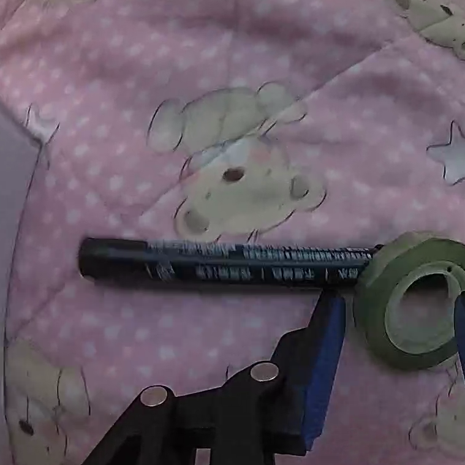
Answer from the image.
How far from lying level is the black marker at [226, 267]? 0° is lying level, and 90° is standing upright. 2 degrees
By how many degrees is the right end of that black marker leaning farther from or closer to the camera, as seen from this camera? 2 degrees closer
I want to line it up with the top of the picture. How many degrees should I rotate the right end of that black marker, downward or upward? turn it 2 degrees up
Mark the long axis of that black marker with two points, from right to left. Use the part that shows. [378, 267] and [78, 258]
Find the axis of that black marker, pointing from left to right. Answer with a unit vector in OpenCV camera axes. [1.00, 0.03, -0.02]
